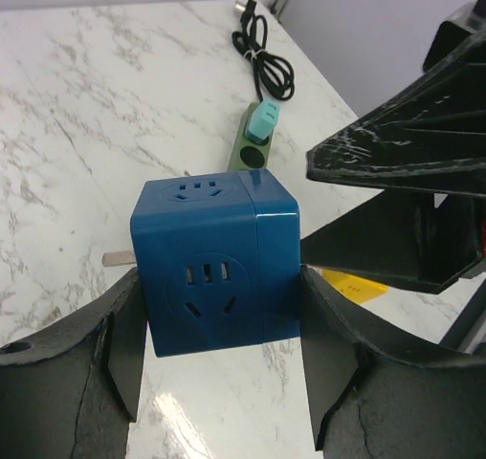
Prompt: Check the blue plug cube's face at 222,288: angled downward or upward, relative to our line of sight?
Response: Downward.

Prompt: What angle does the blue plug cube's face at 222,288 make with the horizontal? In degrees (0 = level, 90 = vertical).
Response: 50 degrees.

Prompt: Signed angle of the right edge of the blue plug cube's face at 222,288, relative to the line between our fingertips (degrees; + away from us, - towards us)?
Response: 6

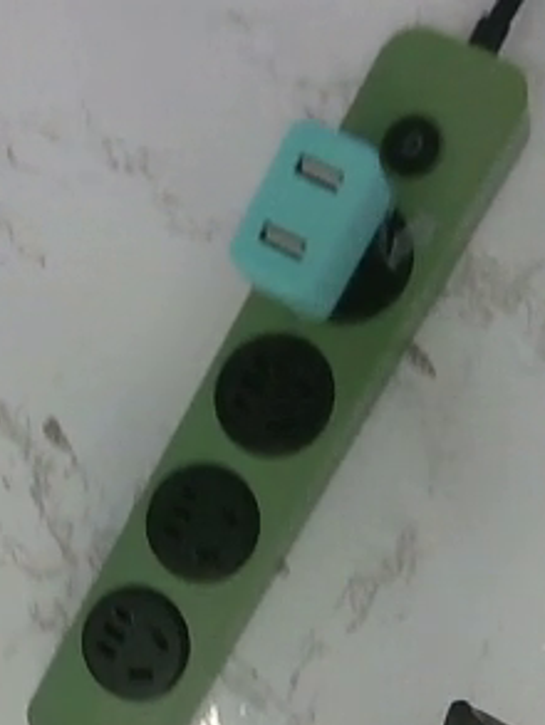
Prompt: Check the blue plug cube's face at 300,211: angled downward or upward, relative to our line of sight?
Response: Upward.

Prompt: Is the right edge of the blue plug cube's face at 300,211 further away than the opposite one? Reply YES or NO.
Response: NO

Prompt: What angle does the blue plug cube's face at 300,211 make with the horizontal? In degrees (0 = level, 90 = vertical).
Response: 4 degrees.

